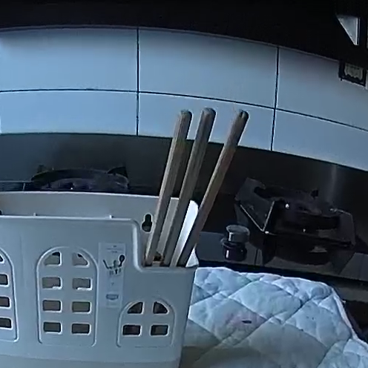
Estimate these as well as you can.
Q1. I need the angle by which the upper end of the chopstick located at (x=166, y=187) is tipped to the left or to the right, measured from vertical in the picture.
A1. 14° right

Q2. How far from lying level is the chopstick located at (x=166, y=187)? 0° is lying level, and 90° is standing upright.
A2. 62°

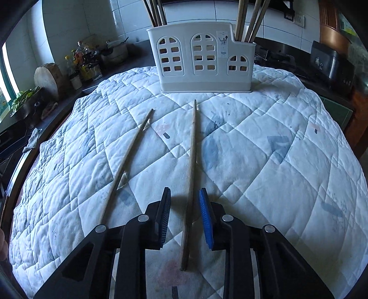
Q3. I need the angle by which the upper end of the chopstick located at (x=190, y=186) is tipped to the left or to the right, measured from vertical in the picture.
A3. 4° right

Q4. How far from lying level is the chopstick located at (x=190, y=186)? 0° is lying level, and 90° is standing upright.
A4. 1°

